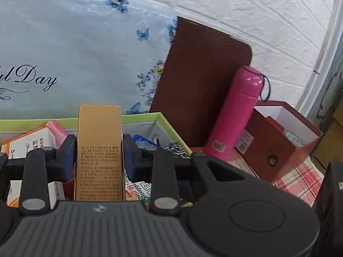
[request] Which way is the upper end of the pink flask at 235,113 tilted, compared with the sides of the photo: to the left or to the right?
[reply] to the right
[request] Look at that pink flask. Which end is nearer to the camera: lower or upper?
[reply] the upper end
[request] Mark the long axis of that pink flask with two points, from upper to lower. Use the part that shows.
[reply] 252,67 and 214,157
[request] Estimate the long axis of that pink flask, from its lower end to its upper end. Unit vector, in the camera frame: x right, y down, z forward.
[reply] (0.31, -0.82, -0.48)
